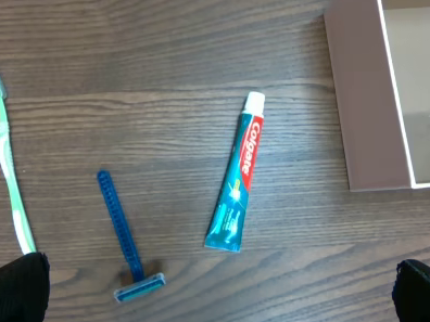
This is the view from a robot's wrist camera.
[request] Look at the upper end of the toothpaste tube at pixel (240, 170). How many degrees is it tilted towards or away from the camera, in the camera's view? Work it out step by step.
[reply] Ends: upper (257, 92); lower (222, 250)
Axis, lower to upper (right, down, forward): (0.22, -0.97, 0.02)
Result: 0 degrees
